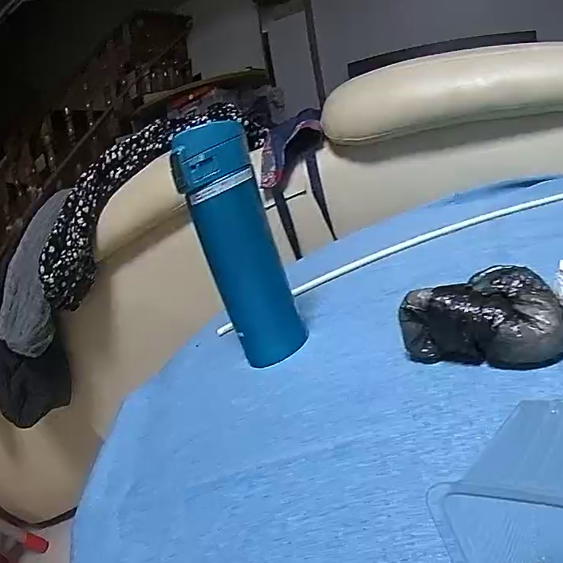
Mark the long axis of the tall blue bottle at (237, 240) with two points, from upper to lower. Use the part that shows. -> (204, 119) and (282, 360)
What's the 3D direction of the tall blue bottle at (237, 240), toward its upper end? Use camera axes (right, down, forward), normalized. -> (-0.35, -0.89, -0.29)
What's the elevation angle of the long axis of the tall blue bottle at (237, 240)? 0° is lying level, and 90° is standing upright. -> 89 deg
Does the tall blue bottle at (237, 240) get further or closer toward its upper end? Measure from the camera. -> closer
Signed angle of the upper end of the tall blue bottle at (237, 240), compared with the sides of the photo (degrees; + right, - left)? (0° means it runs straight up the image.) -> -18
